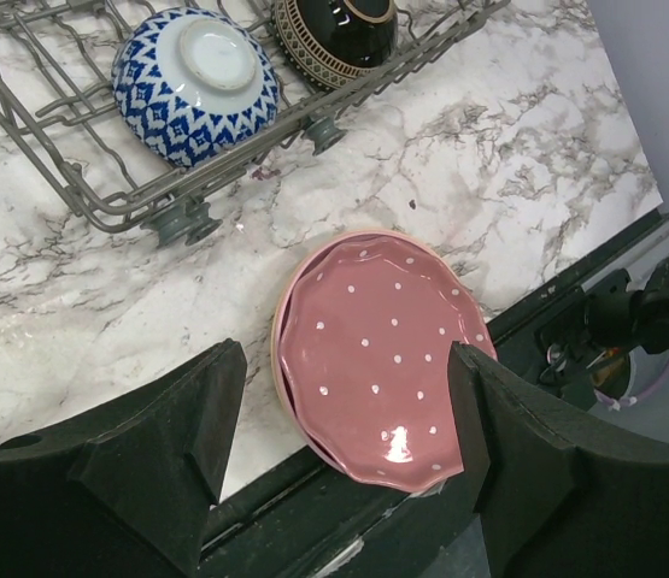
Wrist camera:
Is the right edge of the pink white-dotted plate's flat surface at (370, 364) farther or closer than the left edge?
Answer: Farther
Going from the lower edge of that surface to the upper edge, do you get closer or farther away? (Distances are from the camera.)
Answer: Farther away
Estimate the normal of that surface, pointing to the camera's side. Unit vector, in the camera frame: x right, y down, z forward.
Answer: x=0.44, y=-0.32, z=-0.84
